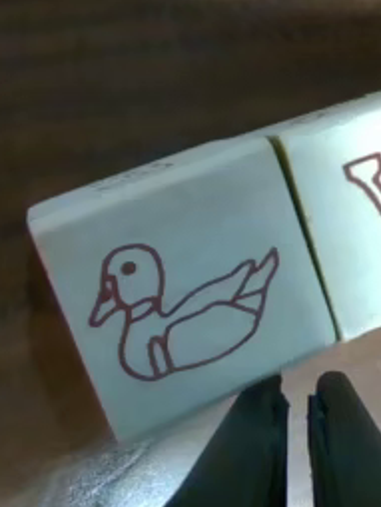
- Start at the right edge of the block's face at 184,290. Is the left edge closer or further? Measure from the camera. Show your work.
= Normal (right, down, forward): x=0.18, y=0.13, z=-0.97
Result: closer
